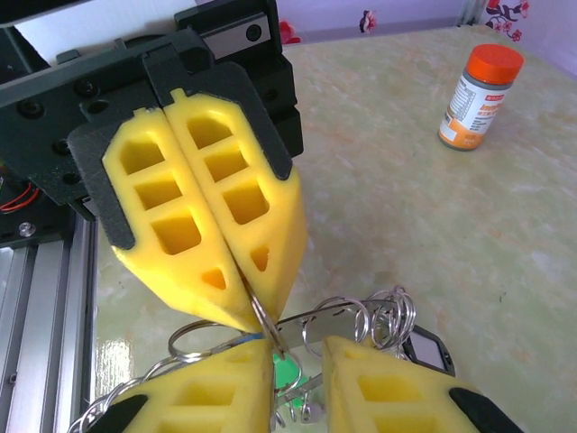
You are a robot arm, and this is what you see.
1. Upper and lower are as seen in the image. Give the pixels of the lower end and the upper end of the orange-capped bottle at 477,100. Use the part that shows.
454,148 and 503,46
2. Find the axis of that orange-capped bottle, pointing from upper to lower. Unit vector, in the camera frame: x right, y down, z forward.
x=-0.04, y=0.67, z=0.74
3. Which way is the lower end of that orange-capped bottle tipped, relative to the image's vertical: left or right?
Left.
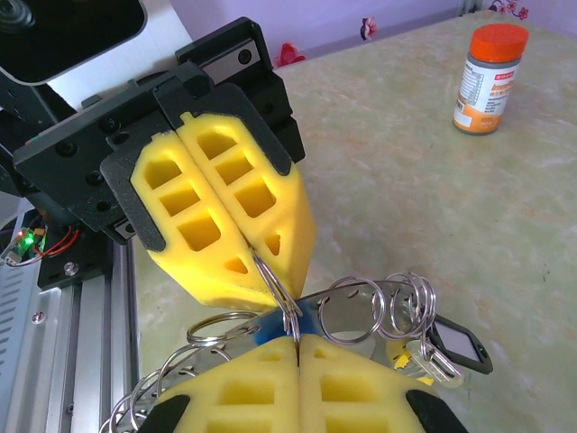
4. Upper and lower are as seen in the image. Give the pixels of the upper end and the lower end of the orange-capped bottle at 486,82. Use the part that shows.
504,23 and 471,134
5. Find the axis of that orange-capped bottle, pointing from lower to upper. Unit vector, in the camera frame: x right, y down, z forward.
x=-0.11, y=-0.69, z=-0.72
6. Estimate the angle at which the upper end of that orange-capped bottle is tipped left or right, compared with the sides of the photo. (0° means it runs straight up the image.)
17° right.
